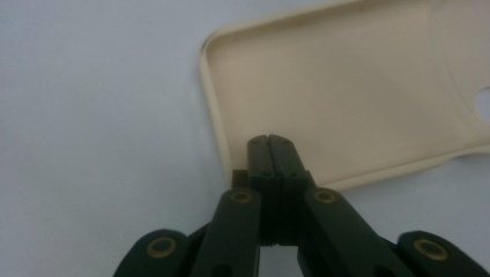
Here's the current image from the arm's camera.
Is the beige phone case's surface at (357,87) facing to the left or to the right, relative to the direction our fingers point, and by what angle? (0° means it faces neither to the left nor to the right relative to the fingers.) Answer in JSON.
{"direction": "right", "degrees": 1}
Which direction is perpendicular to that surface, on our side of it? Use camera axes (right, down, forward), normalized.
[0.03, -0.07, -1.00]
